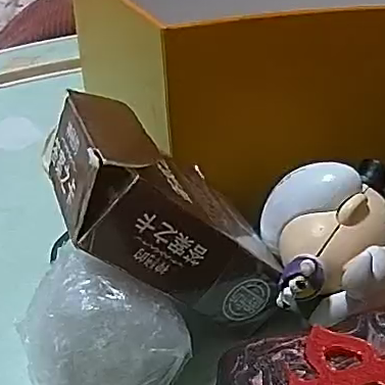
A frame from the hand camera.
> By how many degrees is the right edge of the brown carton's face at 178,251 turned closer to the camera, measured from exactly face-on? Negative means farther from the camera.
-23
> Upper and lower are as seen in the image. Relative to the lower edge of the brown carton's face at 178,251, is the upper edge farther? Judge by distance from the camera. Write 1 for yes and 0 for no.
0
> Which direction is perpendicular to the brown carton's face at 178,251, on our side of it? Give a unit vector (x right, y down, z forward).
(0.37, 0.37, -0.85)
